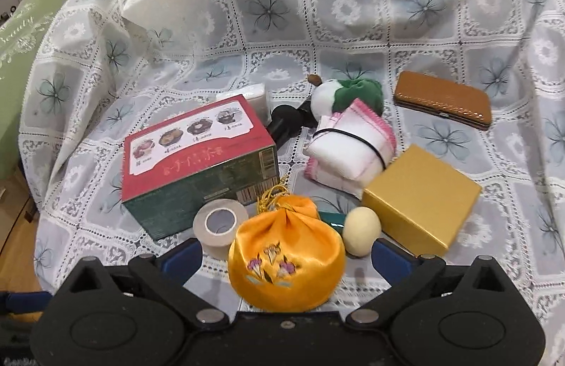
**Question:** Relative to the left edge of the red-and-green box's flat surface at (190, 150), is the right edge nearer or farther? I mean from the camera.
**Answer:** nearer

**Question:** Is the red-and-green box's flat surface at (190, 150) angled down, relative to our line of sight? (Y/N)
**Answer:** N

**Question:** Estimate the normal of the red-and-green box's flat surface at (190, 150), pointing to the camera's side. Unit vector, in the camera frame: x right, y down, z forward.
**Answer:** [-0.08, -0.64, -0.77]

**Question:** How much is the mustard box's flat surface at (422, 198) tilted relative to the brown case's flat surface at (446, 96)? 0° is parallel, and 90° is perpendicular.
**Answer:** 10 deg

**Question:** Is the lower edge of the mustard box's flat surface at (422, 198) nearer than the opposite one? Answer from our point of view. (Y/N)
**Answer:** Y

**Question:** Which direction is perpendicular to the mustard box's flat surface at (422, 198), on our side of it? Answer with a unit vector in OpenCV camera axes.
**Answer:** [-0.12, -0.65, -0.75]

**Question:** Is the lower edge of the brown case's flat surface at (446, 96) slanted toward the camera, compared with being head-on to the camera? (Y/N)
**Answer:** Y

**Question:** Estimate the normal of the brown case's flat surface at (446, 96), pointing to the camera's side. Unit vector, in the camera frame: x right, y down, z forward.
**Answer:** [-0.22, -0.53, -0.82]

